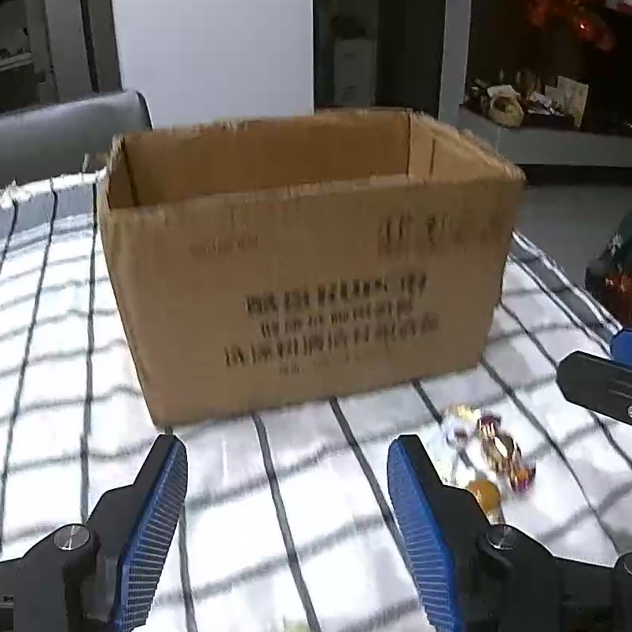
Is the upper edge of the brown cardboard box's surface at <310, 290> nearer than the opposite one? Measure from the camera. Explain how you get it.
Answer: Normal (right, down, forward): (0.27, 0.61, -0.75)
Result: yes
